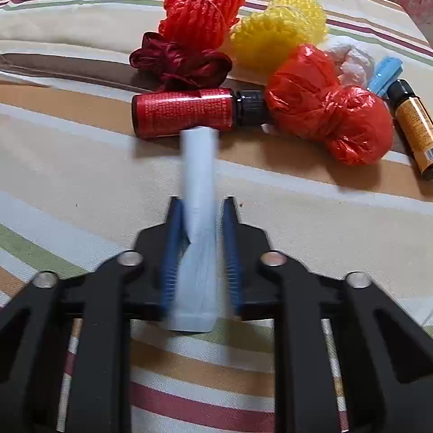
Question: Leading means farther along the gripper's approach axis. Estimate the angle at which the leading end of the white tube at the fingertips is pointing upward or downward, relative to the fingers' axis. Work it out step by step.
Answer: Ends: upper (x=200, y=127); lower (x=198, y=332)
Axis, lower to upper (right, down, forward): x=-0.02, y=-0.96, z=0.27
Fingers: x=-0.05, y=-0.52, z=0.85
Result: Up by 43 degrees.

